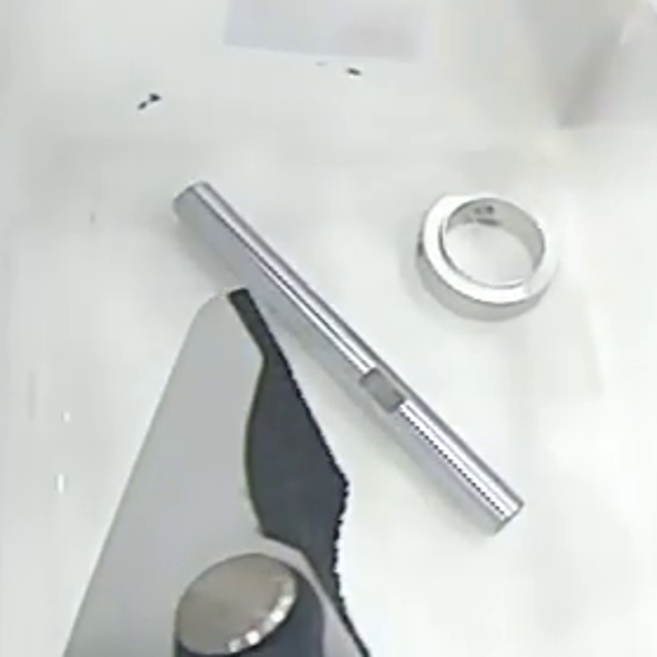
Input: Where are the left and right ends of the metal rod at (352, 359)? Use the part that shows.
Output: (182, 191) and (513, 517)
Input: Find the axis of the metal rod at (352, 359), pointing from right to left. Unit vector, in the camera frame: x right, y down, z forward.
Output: x=-0.67, y=-0.71, z=0.24
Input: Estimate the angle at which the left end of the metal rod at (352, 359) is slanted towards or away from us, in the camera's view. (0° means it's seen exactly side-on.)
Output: Away by 13°
